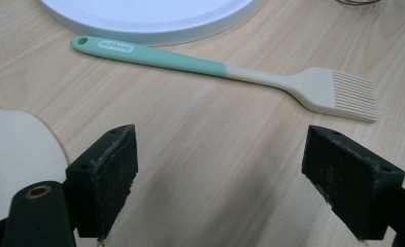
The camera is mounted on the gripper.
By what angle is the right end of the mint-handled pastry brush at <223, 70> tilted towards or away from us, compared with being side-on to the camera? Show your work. Ends: right <384, 103>; left <71, 40>
Axis, left to right (right, down, forward): (0.97, 0.21, -0.06)
Result: 2 degrees towards
